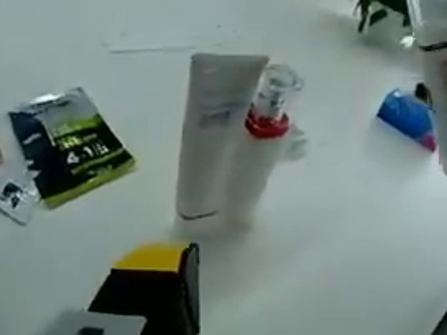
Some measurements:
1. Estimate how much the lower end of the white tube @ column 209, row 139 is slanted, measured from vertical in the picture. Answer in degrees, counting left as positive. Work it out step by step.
Ends: lower column 194, row 234; upper column 231, row 45
Result: 11
